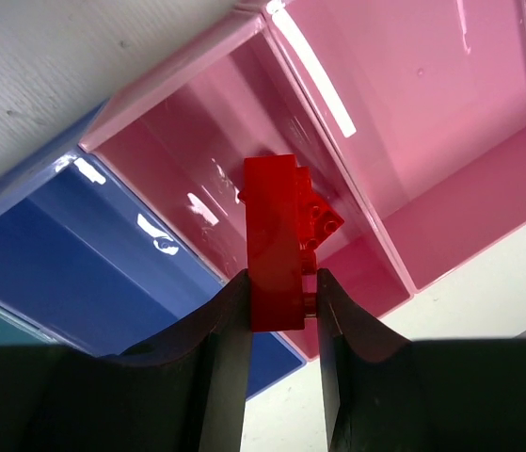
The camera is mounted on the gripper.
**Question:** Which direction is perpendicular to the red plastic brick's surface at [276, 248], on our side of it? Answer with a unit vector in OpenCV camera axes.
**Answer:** [-0.16, -0.10, -0.98]

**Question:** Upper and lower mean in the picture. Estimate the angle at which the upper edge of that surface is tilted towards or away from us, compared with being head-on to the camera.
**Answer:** away by 2°

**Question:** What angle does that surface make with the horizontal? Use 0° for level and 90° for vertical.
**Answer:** 43°

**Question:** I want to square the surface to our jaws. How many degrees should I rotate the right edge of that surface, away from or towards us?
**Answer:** turn it away from us by 3°

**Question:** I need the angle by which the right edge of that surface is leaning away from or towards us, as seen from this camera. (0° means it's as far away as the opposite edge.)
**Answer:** towards by 7°

